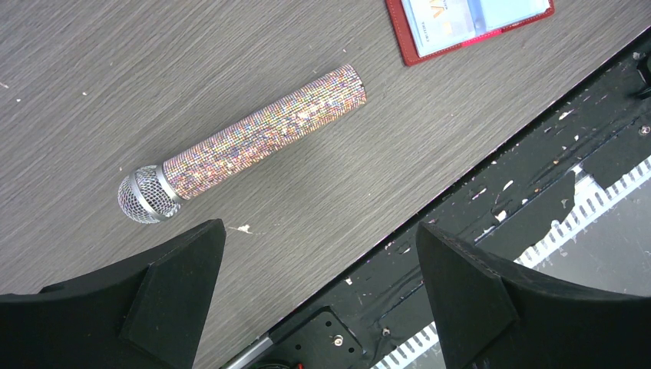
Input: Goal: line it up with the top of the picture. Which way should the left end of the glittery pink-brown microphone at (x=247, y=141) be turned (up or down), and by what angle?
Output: turn it 29 deg up
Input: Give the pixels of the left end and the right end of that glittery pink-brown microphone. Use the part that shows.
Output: (x=123, y=210) and (x=360, y=79)
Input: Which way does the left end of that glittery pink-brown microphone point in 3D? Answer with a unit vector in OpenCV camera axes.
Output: [-0.87, 0.49, -0.05]
